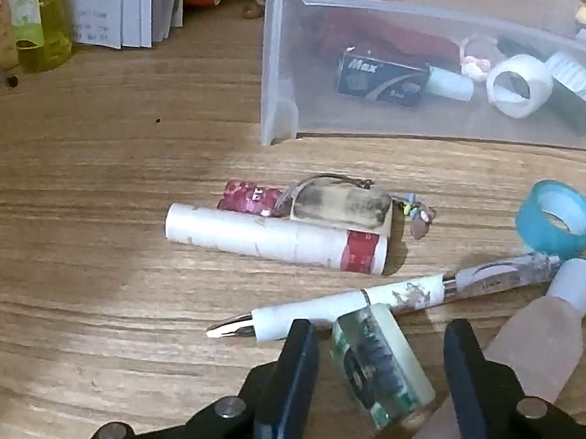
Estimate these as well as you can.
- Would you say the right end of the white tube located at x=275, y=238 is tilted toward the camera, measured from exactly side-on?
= yes
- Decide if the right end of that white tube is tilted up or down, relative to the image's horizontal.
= down
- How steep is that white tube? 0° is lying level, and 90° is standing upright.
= 1°
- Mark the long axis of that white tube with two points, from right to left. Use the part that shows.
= x=385, y=256 and x=166, y=220
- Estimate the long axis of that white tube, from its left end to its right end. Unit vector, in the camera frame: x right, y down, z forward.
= (0.98, 0.16, -0.12)
